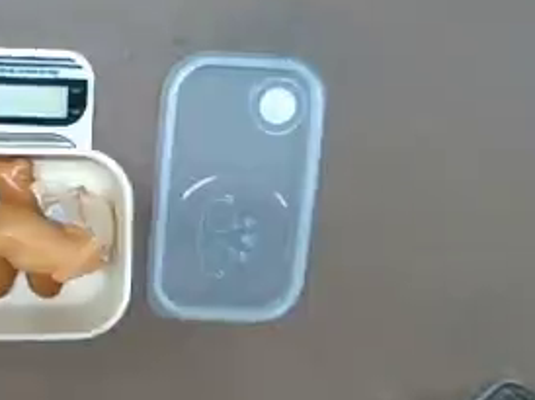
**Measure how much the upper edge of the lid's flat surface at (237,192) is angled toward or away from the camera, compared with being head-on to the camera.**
9 degrees toward

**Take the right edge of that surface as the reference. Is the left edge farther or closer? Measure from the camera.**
closer

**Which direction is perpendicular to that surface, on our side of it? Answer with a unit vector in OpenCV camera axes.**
[0.32, 0.16, -0.94]

